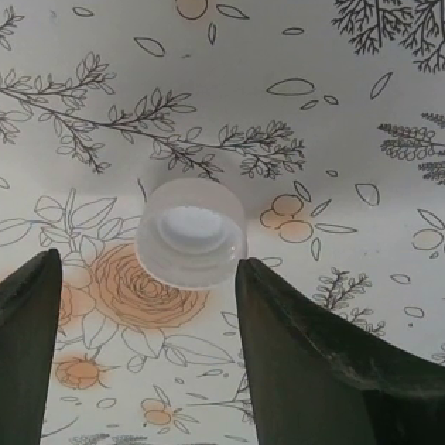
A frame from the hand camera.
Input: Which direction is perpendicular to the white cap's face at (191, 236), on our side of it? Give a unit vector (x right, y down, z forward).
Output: x=0.05, y=0.43, z=-0.90
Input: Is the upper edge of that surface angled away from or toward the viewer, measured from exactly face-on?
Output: Toward the viewer
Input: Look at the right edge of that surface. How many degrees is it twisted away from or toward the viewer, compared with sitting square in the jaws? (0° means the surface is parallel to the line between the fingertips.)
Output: Toward the viewer by 4 deg
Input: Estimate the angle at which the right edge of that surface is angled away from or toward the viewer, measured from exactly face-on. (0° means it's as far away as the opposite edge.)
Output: 0 deg
